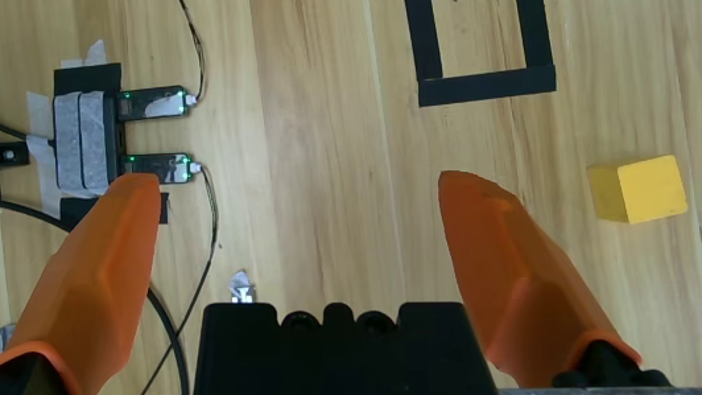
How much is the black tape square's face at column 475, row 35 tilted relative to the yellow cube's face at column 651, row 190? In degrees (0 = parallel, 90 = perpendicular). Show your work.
Normal (right, down, forward): x=0.05, y=0.05, z=-1.00
Other normal: x=0.04, y=0.05, z=-1.00
Result: 1°
